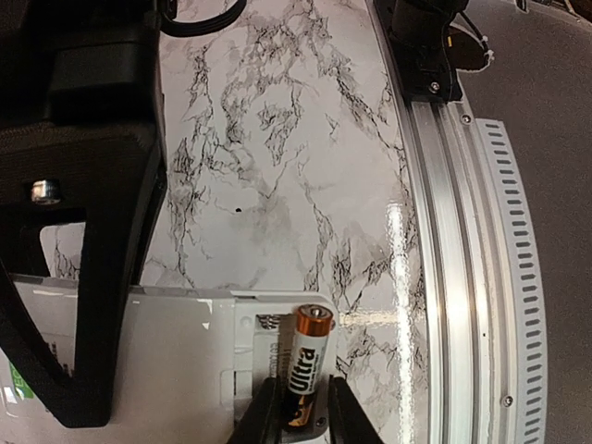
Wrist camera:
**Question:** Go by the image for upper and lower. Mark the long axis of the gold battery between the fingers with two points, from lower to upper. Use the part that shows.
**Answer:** 295,427 and 315,304

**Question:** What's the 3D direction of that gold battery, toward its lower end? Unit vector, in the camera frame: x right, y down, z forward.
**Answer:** [-0.12, 0.98, 0.17]

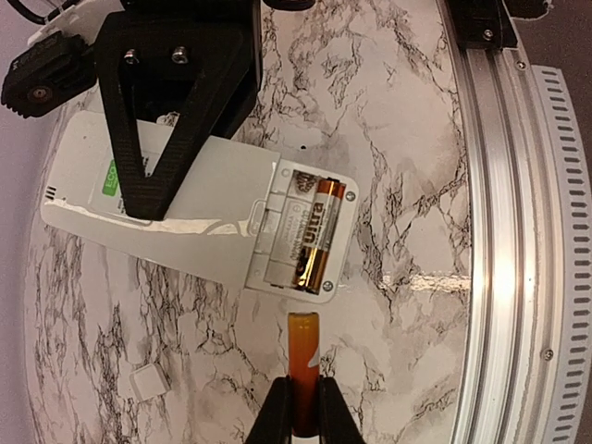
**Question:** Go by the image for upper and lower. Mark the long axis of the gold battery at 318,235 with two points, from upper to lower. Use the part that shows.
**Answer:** 333,180 and 303,290

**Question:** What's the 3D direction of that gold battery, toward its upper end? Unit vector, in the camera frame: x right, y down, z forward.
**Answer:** [0.26, -0.96, 0.13]

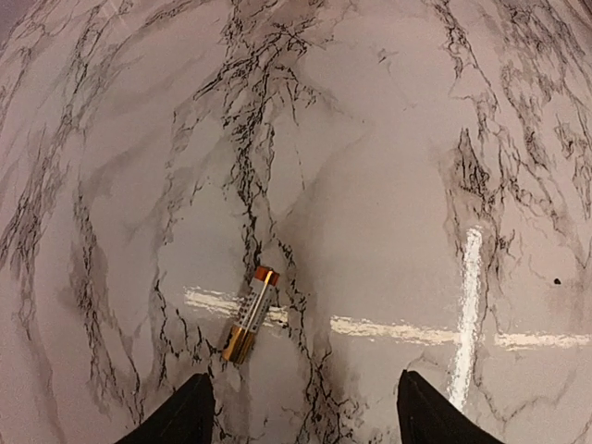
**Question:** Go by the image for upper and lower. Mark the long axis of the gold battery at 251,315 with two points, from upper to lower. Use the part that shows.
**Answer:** 270,269 and 231,362

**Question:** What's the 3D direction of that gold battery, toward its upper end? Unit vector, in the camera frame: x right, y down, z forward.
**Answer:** [0.39, -0.90, 0.22]

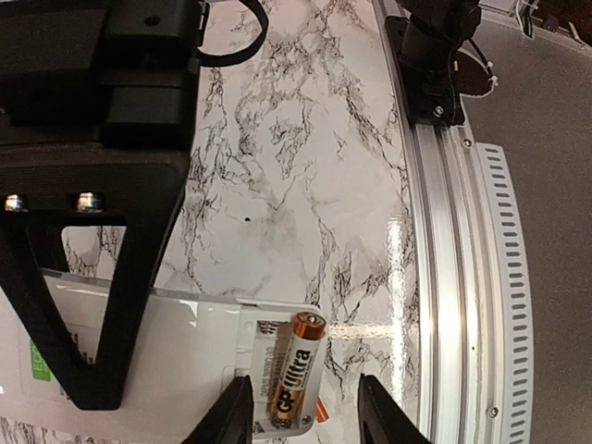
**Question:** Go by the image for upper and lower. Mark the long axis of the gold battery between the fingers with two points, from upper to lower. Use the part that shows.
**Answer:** 314,313 and 278,428

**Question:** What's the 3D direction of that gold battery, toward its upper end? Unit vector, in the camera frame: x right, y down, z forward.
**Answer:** [0.25, -0.97, -0.09]

